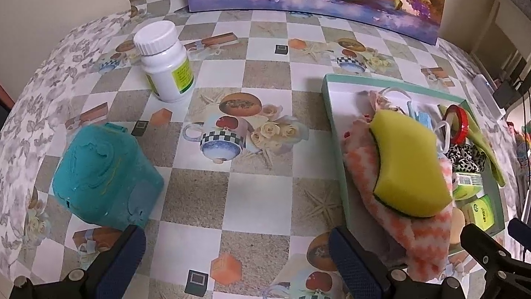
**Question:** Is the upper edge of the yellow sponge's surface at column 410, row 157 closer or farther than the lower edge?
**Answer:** farther

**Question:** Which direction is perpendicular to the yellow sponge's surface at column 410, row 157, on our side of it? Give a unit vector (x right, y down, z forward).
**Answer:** [0.03, -0.62, -0.78]

